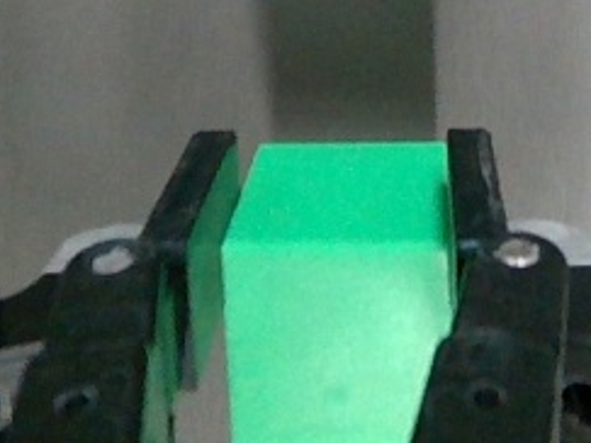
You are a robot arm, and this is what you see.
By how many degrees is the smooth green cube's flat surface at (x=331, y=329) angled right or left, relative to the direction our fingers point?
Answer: 2° left
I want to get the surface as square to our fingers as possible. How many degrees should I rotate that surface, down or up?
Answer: turn it 2° up
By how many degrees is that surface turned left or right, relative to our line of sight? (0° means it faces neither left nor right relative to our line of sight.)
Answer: 7° left
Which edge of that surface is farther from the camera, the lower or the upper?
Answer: lower
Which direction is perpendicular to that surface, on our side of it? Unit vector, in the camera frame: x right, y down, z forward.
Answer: x=-0.15, y=0.46, z=-0.88
